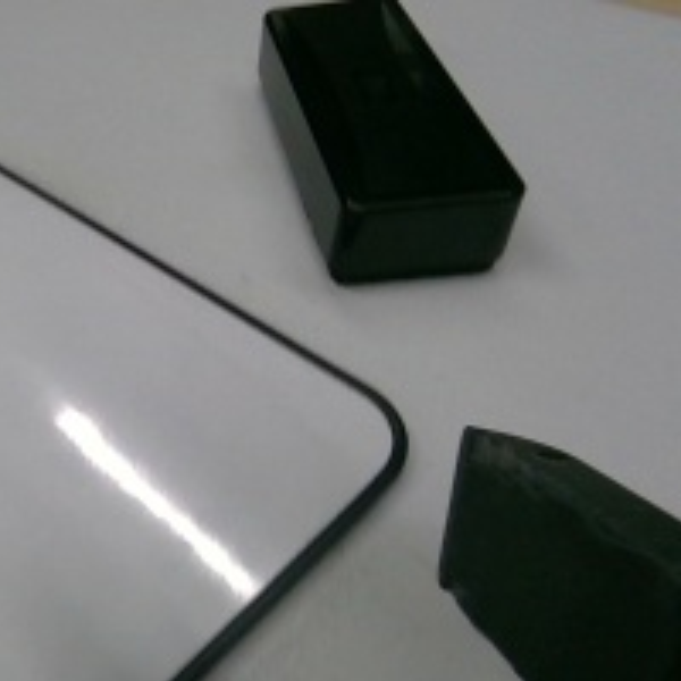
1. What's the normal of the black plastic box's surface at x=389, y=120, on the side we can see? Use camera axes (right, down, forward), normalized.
x=0.13, y=-0.67, z=-0.73
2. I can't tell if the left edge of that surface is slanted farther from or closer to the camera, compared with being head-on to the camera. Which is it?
closer to the camera
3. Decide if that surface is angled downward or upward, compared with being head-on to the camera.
upward
